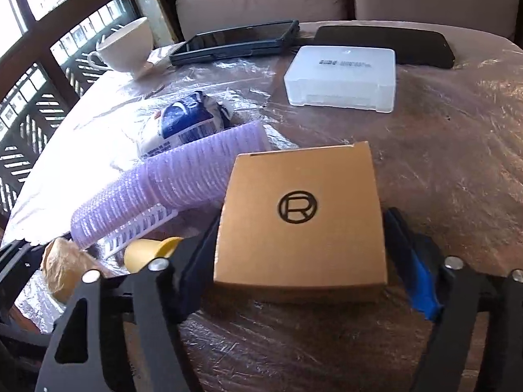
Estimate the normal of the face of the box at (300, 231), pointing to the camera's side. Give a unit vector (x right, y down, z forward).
(-0.25, -0.50, -0.83)
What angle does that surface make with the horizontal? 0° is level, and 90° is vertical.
2 degrees.
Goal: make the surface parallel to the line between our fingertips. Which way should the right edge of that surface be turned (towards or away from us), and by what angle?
Turn it away from us by 6 degrees.
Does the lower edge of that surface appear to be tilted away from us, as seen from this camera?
No.
